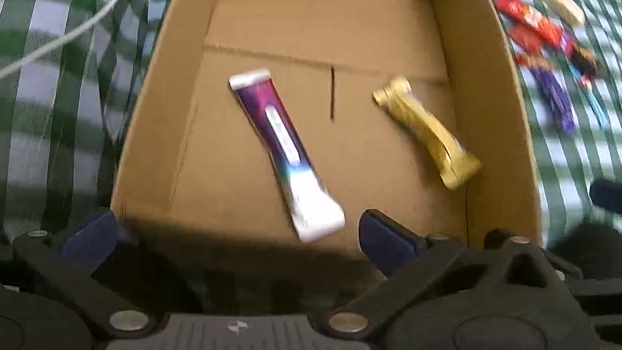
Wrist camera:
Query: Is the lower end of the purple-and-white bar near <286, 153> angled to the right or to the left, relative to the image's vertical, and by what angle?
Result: Right by 25 degrees
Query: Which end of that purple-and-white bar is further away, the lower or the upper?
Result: Upper
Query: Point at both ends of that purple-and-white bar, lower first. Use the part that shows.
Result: <324, 237> and <247, 69>
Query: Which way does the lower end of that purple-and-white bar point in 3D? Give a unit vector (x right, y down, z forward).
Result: (0.41, 0.87, -0.27)
